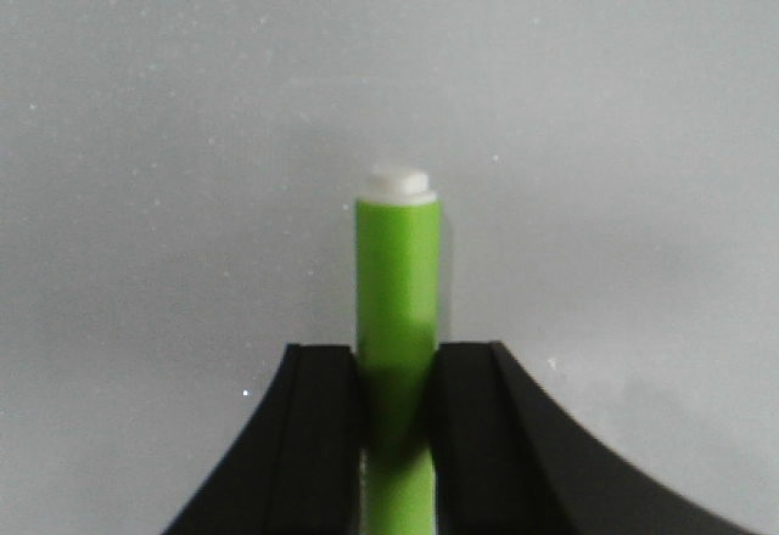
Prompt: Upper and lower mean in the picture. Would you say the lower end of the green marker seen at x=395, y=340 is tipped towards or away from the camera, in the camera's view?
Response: Away.

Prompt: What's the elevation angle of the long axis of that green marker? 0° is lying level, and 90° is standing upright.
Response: 5 deg.

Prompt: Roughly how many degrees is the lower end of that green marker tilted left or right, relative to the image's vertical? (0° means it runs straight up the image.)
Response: 0 deg.

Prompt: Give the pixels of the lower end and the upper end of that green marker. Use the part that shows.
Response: x=396, y=534 and x=395, y=168

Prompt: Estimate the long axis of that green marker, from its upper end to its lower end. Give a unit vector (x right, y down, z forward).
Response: x=0.00, y=0.94, z=0.34

